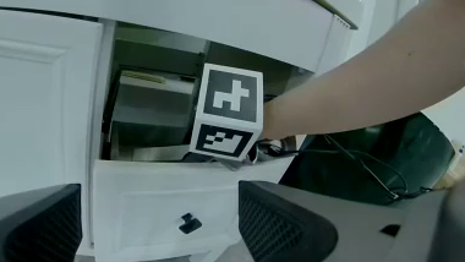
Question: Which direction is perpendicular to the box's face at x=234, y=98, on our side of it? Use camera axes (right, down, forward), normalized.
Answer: x=0.24, y=-0.25, z=-0.94

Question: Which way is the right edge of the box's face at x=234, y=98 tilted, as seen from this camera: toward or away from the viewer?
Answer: Away from the viewer

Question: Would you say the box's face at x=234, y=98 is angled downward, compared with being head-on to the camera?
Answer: Nope

